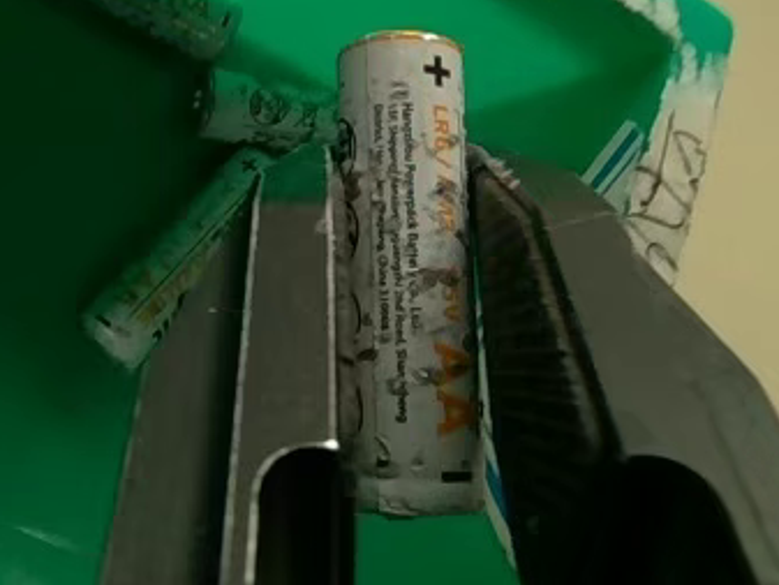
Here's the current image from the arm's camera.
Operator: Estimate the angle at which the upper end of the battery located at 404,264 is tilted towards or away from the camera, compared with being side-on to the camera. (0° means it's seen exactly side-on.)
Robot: away by 12°
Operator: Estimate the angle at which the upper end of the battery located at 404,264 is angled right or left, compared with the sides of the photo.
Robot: left by 1°
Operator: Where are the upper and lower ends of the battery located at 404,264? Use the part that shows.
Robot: 400,30 and 408,517
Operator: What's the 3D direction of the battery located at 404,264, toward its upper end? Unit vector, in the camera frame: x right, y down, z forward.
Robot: x=0.00, y=-0.99, z=0.17
